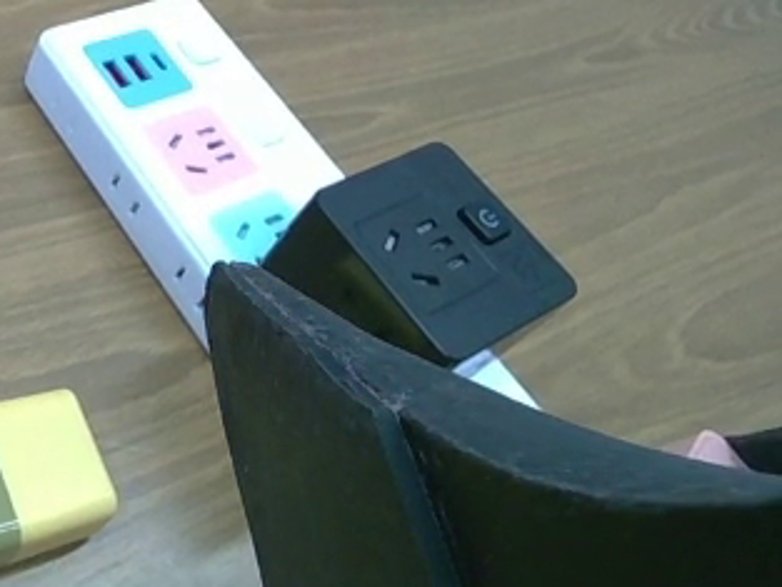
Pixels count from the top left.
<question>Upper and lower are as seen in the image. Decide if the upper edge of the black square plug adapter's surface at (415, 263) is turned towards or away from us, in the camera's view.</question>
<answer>Away.</answer>
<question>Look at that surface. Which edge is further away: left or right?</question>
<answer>Right.</answer>
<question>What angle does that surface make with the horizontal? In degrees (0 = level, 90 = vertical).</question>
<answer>0 degrees.</answer>
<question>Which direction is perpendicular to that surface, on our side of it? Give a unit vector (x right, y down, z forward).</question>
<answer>x=0.50, y=-0.51, z=-0.70</answer>
